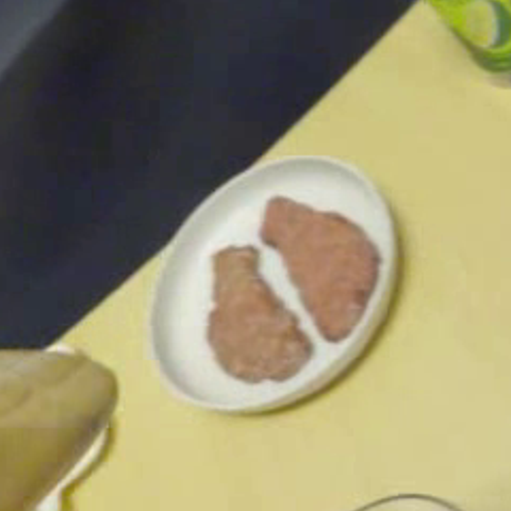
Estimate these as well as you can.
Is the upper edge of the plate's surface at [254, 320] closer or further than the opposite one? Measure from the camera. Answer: Further.
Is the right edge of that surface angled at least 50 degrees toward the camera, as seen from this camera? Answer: No.
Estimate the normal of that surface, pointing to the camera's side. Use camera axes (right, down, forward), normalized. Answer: (-0.59, -0.44, -0.68)
